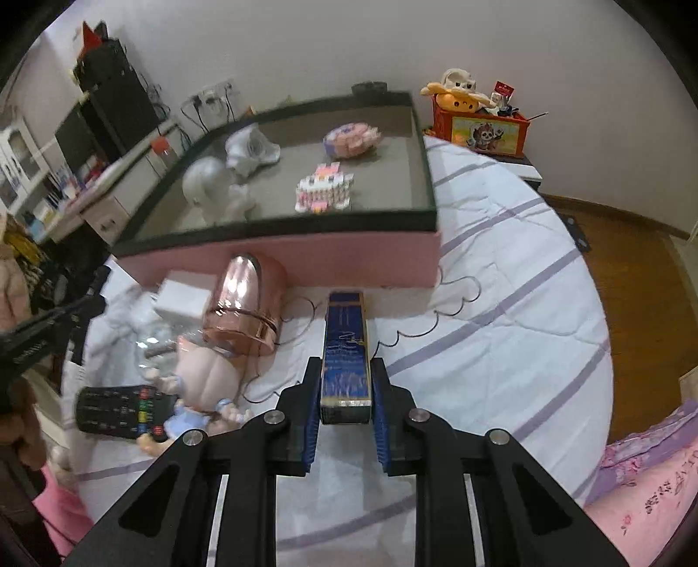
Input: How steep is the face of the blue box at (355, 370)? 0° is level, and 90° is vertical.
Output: 25°
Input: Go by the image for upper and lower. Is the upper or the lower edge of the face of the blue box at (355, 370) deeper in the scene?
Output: the upper edge
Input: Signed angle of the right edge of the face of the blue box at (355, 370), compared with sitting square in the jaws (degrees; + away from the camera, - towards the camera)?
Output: 0
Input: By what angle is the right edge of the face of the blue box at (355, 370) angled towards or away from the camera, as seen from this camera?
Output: away from the camera by 2°
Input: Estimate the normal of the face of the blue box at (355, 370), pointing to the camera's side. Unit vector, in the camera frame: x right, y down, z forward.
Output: x=0.01, y=-0.85, z=-0.53
